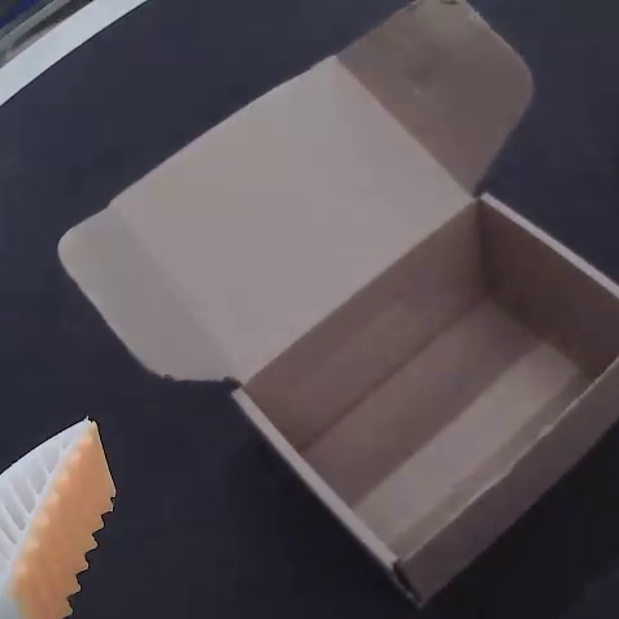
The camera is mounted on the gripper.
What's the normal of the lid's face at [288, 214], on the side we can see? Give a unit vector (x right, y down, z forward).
[0.05, -0.27, -0.96]
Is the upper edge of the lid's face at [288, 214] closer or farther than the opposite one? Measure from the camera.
farther
